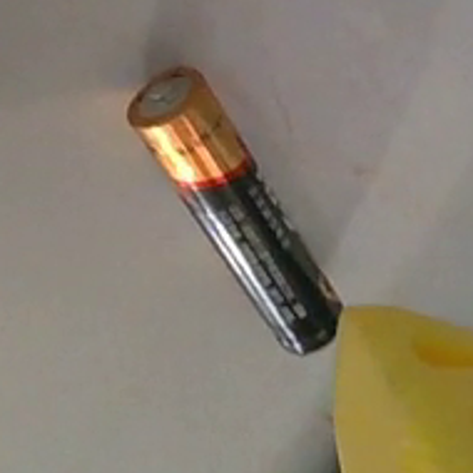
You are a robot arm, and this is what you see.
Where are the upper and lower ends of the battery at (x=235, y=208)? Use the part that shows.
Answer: (x=149, y=80) and (x=327, y=344)
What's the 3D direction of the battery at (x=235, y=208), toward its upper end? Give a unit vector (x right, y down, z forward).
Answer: [-0.44, -0.63, -0.64]
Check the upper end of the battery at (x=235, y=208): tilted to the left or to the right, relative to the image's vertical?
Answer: Left.
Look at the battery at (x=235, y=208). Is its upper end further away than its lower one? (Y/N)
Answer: N
